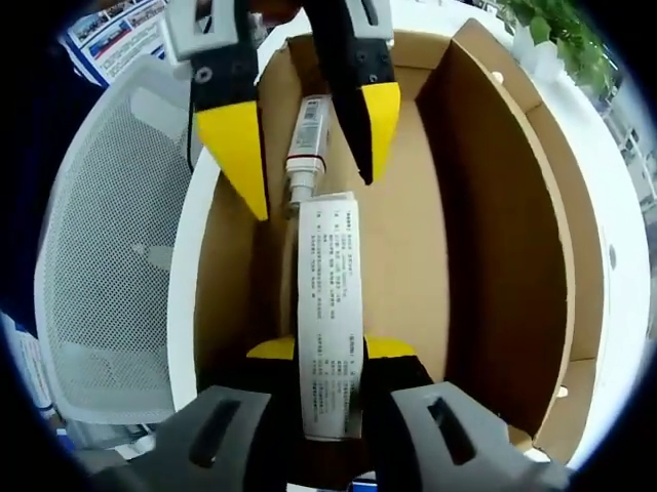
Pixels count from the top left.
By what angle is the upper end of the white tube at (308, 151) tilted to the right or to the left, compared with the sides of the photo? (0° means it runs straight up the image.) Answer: Right by 11°.
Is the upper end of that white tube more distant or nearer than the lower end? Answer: More distant.
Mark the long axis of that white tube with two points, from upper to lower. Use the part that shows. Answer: (320, 94) and (297, 210)
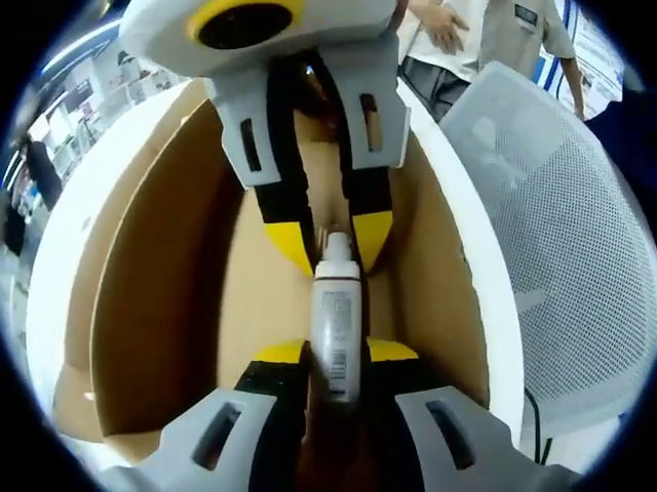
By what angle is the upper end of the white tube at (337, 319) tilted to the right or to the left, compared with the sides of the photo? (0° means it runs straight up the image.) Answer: Left by 2°.
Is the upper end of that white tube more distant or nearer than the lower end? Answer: More distant.
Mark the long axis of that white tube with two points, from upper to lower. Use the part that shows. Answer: (334, 232) and (340, 404)
